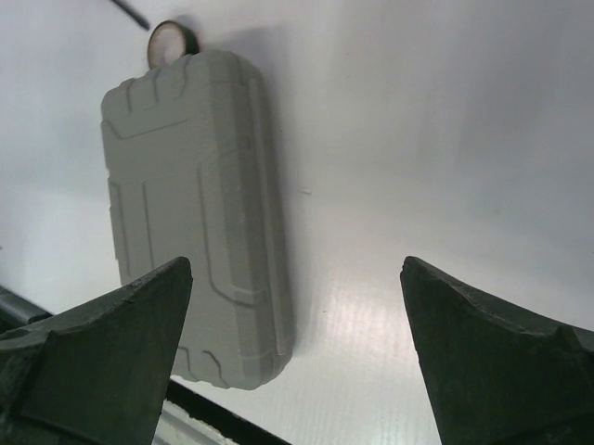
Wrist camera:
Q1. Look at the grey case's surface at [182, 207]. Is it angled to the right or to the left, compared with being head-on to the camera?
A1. Left

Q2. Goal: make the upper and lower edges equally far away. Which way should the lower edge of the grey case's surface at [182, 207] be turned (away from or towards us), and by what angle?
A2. Turn it 5 deg towards us

